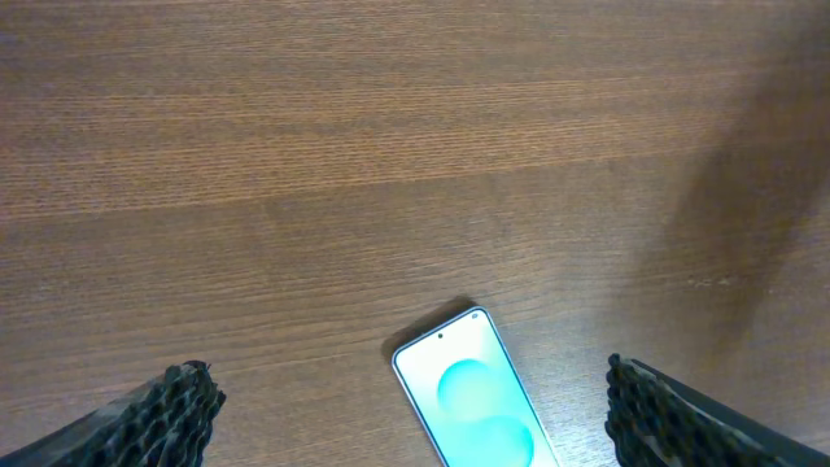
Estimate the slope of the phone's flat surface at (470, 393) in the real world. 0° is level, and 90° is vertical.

2°

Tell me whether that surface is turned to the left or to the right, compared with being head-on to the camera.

Right

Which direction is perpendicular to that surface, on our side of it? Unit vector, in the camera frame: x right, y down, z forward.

(0.18, 0.03, -0.98)

